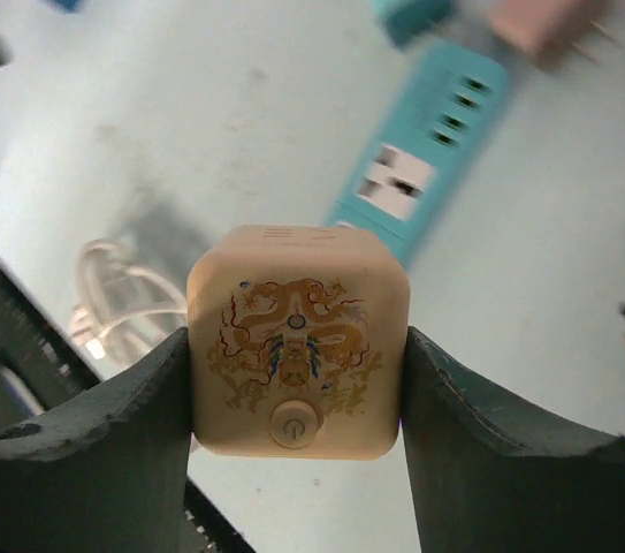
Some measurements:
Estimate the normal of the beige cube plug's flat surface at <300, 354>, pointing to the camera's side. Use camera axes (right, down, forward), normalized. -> x=0.01, y=0.24, z=-0.97
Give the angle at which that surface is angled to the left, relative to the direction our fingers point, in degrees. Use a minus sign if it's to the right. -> 0
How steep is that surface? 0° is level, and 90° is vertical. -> 29 deg.
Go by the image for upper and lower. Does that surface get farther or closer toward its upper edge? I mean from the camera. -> Closer.
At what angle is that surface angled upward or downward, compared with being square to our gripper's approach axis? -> 37 deg up.
